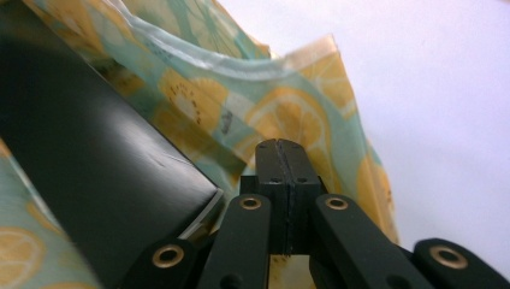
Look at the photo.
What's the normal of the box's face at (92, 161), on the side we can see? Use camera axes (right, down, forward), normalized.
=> x=0.00, y=-0.50, z=-0.87
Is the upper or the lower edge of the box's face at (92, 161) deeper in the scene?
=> upper
